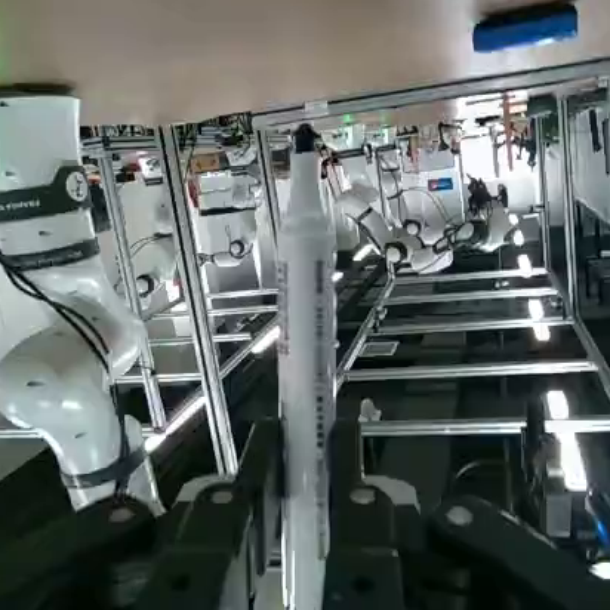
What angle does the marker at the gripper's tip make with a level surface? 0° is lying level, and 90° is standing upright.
80°
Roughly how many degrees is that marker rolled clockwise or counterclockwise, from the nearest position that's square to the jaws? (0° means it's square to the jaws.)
1° CW
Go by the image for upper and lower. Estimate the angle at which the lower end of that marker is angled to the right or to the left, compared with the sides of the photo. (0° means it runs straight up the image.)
0°
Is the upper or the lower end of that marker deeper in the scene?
lower
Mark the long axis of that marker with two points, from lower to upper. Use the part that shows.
x=304, y=609 and x=305, y=125
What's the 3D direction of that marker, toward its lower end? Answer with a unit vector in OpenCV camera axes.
[0.00, 0.99, 0.17]
